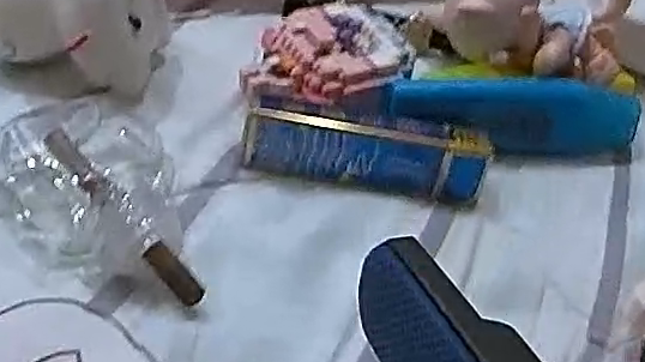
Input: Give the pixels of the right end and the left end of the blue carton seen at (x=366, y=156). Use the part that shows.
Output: (x=488, y=178) and (x=242, y=133)
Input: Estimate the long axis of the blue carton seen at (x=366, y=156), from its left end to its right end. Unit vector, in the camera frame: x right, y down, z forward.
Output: (0.98, 0.20, 0.06)
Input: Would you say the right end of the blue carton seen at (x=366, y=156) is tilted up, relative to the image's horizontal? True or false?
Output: false
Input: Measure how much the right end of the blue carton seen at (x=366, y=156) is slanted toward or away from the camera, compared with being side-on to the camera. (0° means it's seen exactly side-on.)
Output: 7° away from the camera
